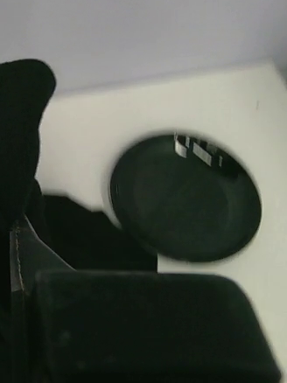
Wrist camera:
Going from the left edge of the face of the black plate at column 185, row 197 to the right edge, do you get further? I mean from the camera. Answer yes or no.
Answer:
Yes.
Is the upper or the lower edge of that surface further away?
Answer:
The upper edge.
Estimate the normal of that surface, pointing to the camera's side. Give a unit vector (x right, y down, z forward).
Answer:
(0.26, -0.35, -0.90)
